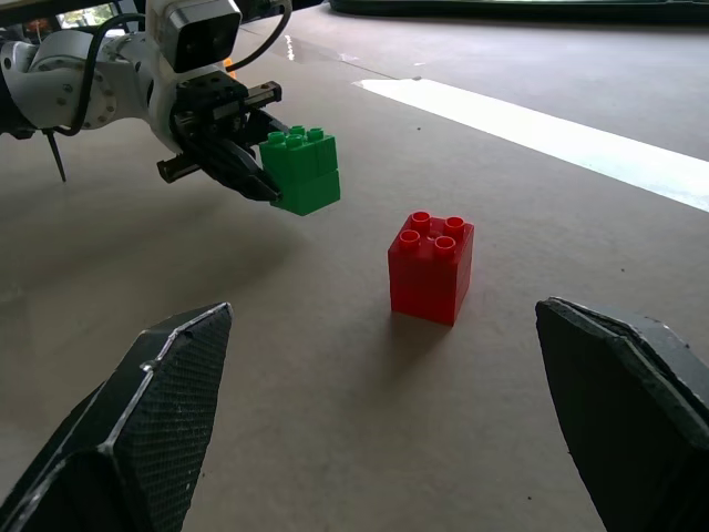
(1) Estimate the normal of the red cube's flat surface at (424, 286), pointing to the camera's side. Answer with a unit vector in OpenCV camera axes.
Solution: (-0.43, 0.64, -0.63)
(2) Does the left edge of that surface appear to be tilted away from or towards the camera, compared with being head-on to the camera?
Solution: away from the camera
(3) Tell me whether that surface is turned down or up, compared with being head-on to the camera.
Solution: down
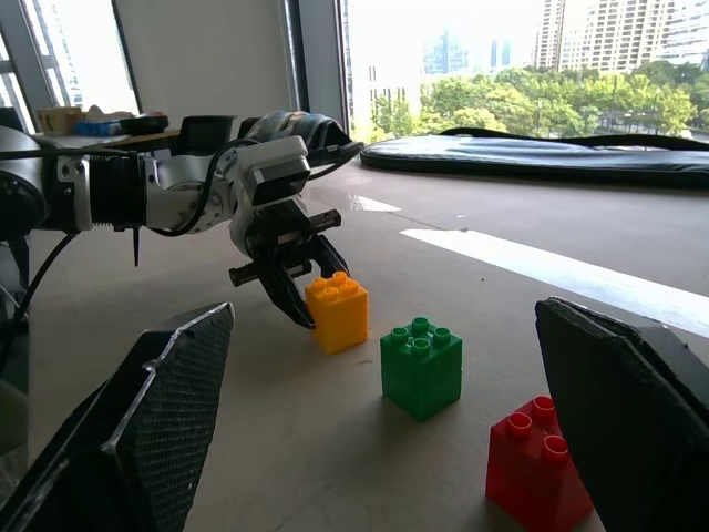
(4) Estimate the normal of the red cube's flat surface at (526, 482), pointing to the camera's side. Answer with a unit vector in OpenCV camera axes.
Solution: (-0.79, 0.29, -0.54)
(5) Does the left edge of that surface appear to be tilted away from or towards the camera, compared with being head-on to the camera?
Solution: away from the camera
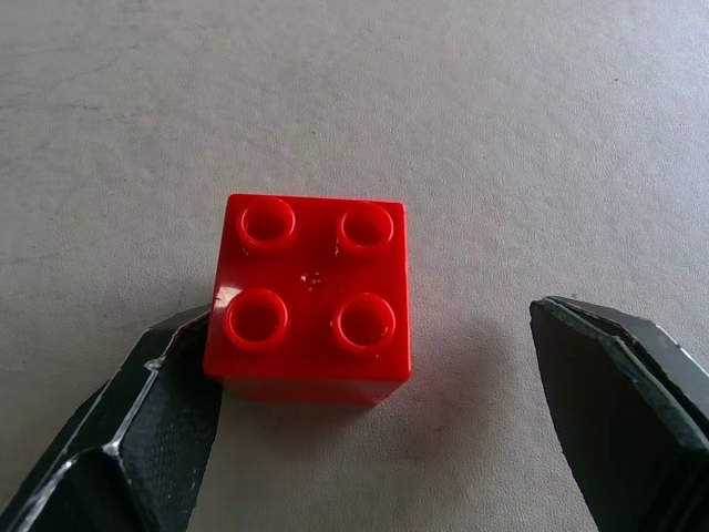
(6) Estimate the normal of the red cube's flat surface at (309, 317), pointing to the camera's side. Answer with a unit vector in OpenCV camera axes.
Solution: (0.06, -0.35, -0.93)
